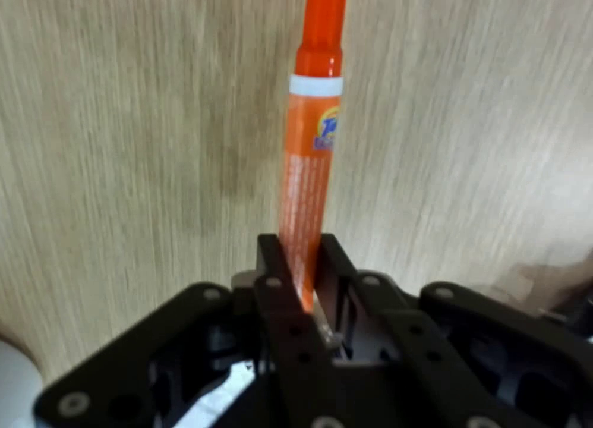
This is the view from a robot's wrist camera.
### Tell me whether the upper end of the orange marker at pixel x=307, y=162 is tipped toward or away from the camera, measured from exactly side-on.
Toward the camera

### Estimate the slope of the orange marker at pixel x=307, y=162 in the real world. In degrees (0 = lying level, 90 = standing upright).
7°

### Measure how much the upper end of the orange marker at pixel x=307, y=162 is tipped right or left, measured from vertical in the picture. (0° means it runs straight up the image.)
5° right

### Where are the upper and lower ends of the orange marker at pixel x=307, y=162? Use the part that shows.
x=322, y=0 and x=294, y=309

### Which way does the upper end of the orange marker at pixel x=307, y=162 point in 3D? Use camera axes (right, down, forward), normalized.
x=0.08, y=-0.91, z=-0.41

